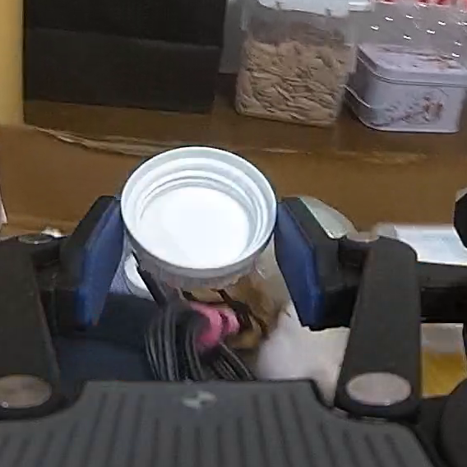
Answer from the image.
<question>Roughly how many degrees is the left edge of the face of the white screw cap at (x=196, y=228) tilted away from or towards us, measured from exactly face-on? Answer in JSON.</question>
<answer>{"direction": "towards", "degrees": 3}</answer>
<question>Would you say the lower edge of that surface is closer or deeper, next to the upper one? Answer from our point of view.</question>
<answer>Closer.</answer>
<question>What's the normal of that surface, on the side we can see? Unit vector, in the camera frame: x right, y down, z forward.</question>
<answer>[0.09, -0.54, -0.84]</answer>
